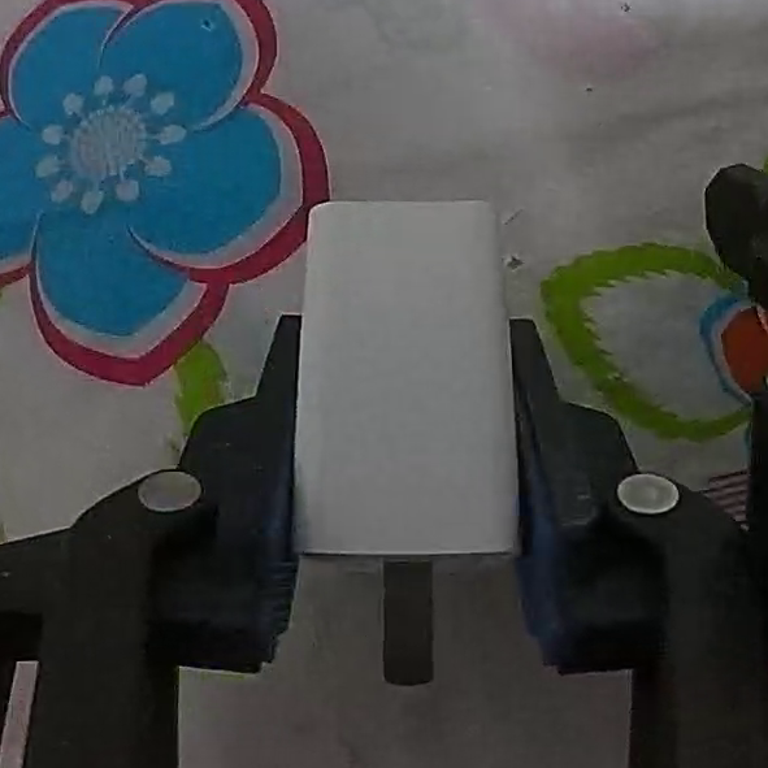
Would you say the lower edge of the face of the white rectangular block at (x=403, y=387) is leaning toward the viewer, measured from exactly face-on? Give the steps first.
Normal (right, down, forward): [-0.03, -0.27, -0.96]
Result: yes

